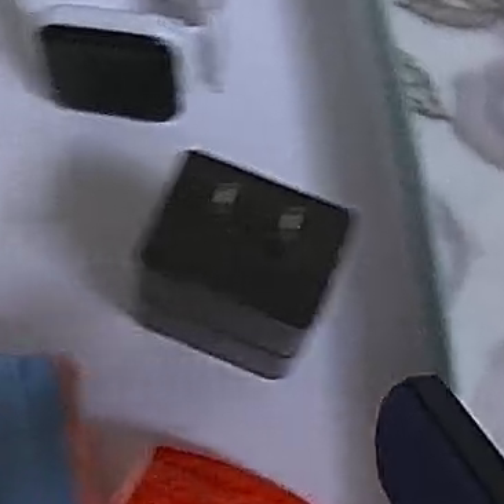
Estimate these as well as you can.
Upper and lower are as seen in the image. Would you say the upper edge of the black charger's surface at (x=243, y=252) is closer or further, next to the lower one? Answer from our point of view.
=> further
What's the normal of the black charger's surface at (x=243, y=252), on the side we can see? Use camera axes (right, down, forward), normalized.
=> (0.07, -0.26, -0.96)
